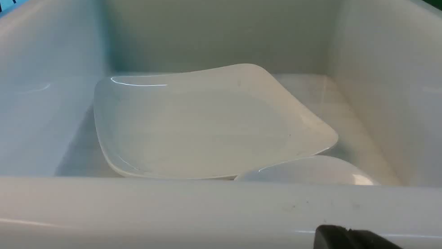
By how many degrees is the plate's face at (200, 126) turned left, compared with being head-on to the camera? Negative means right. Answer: -4
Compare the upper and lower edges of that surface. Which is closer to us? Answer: The lower edge
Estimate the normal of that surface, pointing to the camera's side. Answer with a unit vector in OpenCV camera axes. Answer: (0.06, -0.86, -0.50)
